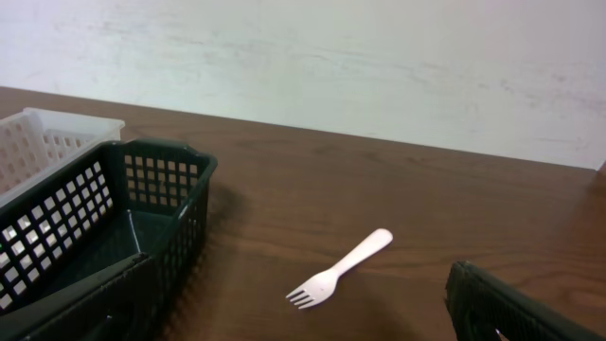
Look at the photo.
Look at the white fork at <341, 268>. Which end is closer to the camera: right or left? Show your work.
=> Ends: left <293, 308>; right <388, 229>
Axis, right to left (right, down, forward): (-0.69, 0.30, -0.65)
Result: Left.
